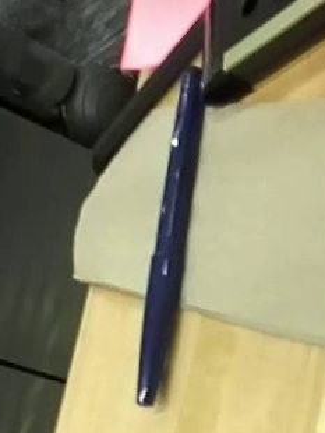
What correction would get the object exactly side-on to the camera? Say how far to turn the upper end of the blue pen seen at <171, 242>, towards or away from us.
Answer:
Turn it 23 degrees towards us.
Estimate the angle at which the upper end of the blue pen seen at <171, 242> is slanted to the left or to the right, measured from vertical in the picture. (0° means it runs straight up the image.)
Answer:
8 degrees to the right.
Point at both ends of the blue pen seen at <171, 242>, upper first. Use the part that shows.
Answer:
<196, 67> and <147, 406>
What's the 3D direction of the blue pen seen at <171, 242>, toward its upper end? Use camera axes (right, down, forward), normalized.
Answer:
[0.16, -0.90, 0.41]
